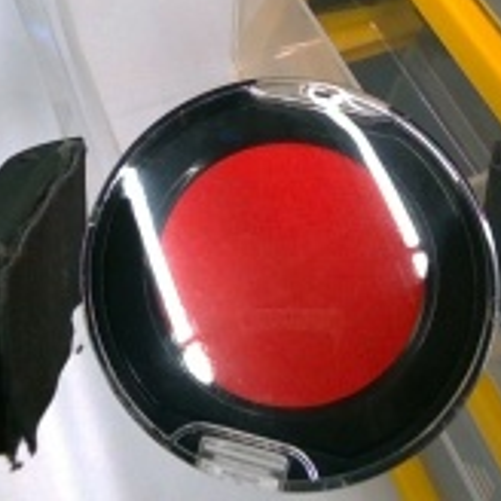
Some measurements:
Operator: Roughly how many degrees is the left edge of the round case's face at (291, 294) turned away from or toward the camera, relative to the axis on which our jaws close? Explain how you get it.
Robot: Normal (right, down, forward): x=-0.05, y=-0.15, z=-0.99
Line between the fingertips: x=1.00, y=0.00, z=0.05
Result: 6 degrees away
